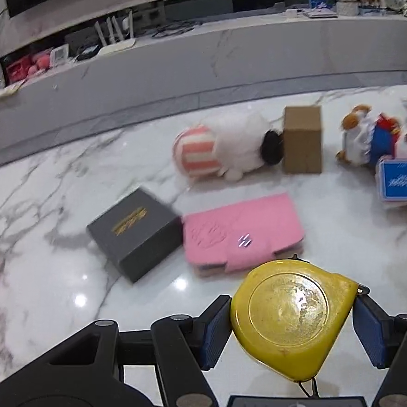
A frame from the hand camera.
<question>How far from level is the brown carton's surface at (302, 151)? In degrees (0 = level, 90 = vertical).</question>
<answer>90°.</answer>
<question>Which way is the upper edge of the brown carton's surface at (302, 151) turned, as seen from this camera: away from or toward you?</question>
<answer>Toward.</answer>
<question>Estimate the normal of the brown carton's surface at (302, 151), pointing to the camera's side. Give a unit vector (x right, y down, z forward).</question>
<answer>[-0.22, 0.66, -0.72]</answer>
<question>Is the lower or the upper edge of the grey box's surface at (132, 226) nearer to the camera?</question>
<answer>Lower.</answer>
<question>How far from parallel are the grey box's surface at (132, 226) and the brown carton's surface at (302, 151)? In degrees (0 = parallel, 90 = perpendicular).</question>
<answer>88°.</answer>
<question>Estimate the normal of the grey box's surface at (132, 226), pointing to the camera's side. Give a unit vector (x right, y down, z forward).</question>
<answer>[-0.21, -0.74, -0.64]</answer>
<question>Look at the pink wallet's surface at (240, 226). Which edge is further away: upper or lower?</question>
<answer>Upper.</answer>
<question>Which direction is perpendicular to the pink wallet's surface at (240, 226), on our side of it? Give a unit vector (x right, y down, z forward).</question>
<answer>[-0.20, -0.76, -0.62]</answer>
